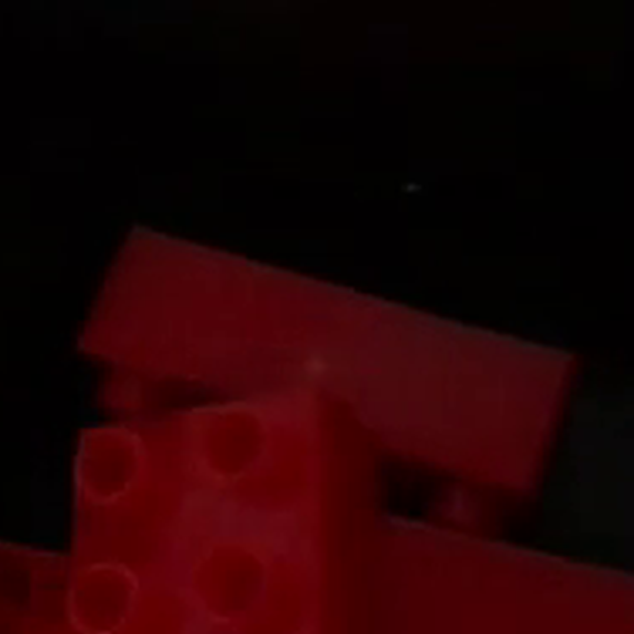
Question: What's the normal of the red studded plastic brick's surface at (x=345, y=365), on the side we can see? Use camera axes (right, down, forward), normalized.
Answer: (-0.13, -0.37, -0.92)

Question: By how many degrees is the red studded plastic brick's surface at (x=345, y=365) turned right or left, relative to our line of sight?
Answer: 7 degrees left

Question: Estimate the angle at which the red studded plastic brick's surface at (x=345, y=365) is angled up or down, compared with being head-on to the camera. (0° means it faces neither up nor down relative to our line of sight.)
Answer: 20 degrees up

